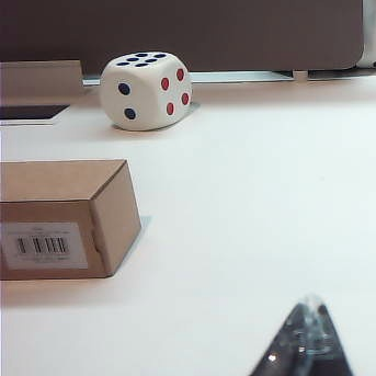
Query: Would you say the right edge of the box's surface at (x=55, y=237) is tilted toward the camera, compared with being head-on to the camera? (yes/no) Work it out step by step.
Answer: Normal (right, down, forward): [-0.28, 0.47, -0.84]
Result: yes
